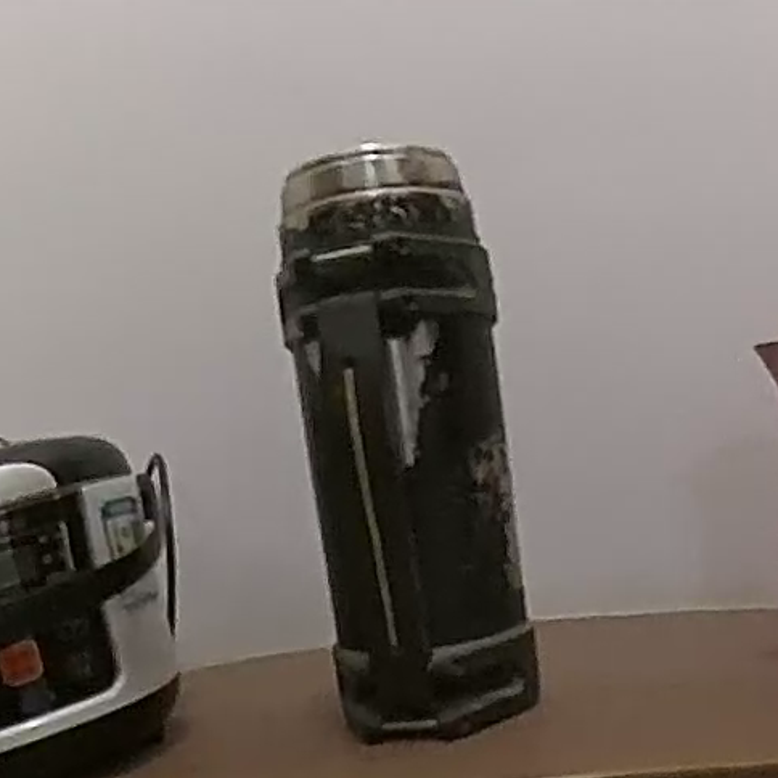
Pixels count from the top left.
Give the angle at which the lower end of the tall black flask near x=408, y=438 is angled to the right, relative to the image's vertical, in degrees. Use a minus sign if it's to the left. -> 5
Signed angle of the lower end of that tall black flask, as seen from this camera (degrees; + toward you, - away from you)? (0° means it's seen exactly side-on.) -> 3
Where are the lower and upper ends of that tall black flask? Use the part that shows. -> x=436, y=741 and x=380, y=142
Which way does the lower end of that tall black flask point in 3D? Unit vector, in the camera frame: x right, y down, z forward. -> x=0.09, y=0.99, z=-0.09
